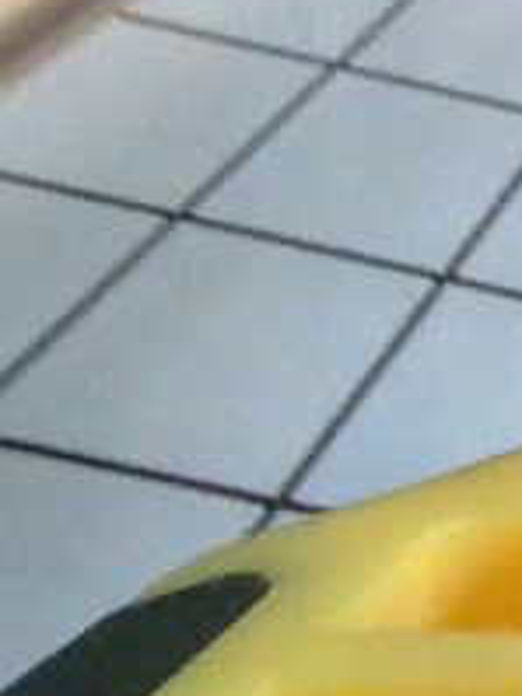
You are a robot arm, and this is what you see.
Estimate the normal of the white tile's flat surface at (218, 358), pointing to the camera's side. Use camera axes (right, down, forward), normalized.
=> x=-0.12, y=-0.69, z=-0.71
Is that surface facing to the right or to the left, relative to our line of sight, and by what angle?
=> 10° left
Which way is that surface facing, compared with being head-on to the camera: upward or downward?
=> Up
